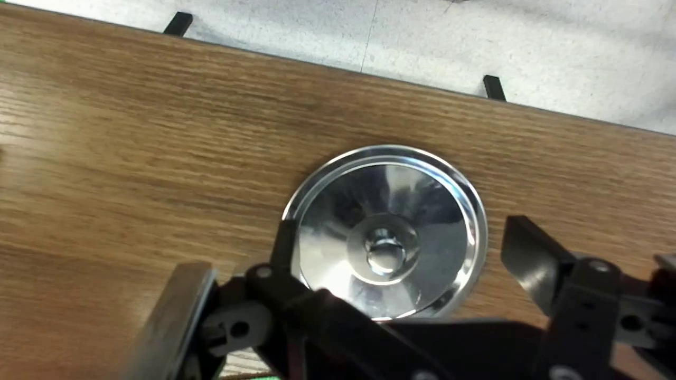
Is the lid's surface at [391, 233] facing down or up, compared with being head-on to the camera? Down.
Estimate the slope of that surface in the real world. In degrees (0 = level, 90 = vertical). 1 degree.
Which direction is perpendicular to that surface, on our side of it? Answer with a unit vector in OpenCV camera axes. (0.01, 0.27, -0.96)
